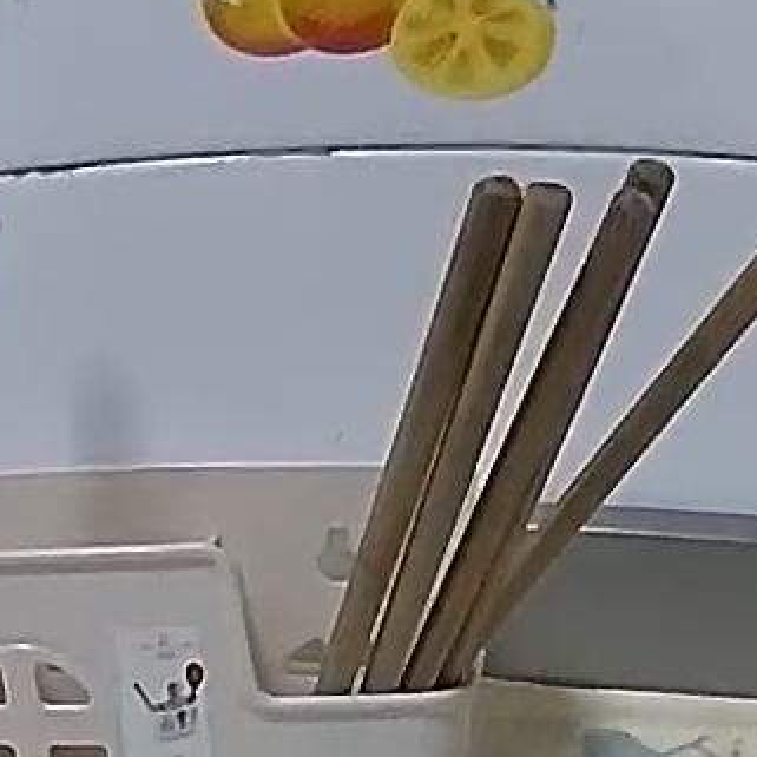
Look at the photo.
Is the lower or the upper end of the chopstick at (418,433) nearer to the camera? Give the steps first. Ends: upper (504,176); lower (333,693)
Axis, lower to upper (right, down, forward): x=0.21, y=-0.73, z=-0.65
Result: The upper end.
